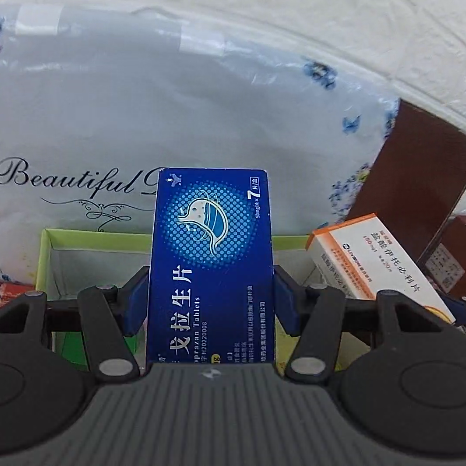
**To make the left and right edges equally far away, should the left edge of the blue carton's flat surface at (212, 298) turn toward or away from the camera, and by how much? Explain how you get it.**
Normal (right, down, forward): (0.14, -0.28, -0.95)
Result: Turn it away from the camera by 4 degrees.

